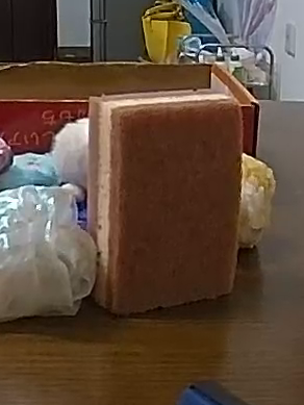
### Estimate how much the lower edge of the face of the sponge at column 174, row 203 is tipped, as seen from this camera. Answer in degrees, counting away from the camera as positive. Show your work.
Normal (right, down, forward): [0.46, 0.26, -0.85]
Result: 18

